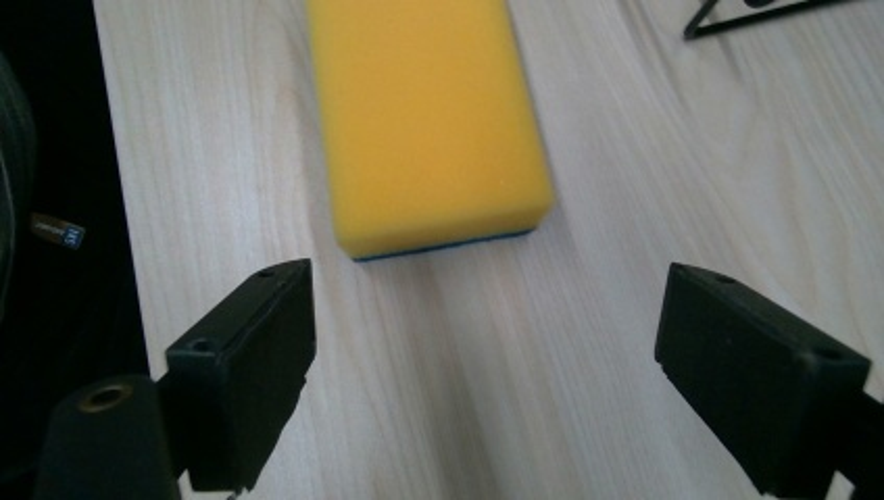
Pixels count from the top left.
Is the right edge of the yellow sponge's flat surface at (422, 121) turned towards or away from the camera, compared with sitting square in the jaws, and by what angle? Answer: 0°
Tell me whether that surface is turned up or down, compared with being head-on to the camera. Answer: up
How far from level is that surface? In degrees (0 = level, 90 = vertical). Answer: 2°
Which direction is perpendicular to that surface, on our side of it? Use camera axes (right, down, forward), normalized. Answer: [0.01, -0.18, -0.98]
